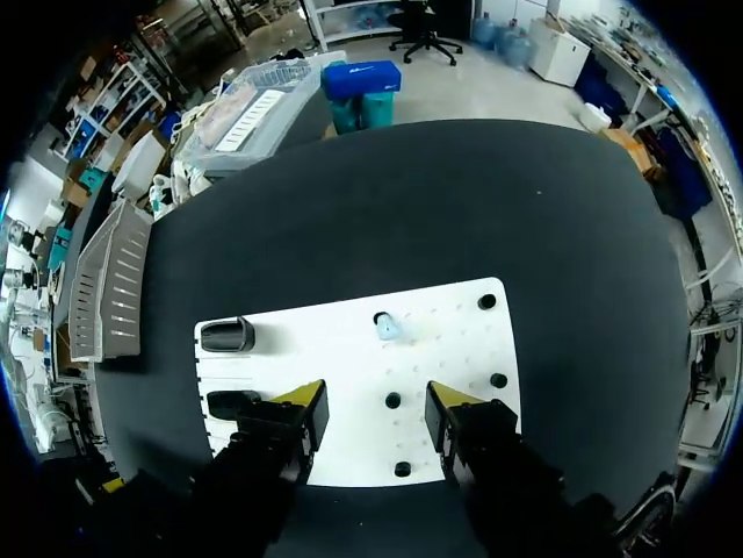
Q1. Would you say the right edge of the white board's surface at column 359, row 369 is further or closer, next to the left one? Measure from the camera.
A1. closer

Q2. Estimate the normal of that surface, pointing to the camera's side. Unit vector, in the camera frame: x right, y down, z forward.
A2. [-0.15, -0.26, -0.95]

